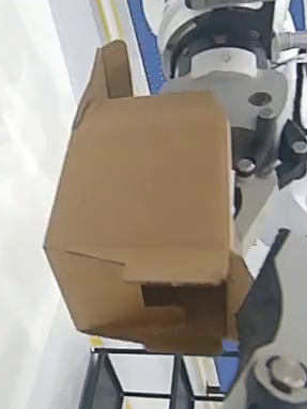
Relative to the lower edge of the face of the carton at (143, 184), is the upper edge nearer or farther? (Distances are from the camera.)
Farther.
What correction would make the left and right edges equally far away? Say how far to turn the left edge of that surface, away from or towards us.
Turn it 7° towards us.
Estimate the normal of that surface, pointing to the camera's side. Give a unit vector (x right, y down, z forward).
[-0.07, -0.69, -0.72]
